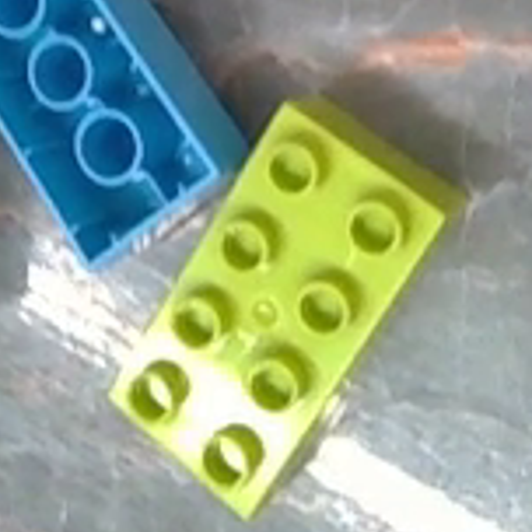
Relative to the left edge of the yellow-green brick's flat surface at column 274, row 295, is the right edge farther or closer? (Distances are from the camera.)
closer
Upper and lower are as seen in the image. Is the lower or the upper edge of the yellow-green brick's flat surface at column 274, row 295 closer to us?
upper
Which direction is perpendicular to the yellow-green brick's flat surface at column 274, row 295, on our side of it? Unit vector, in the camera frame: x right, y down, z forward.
[-0.35, 0.19, -0.92]
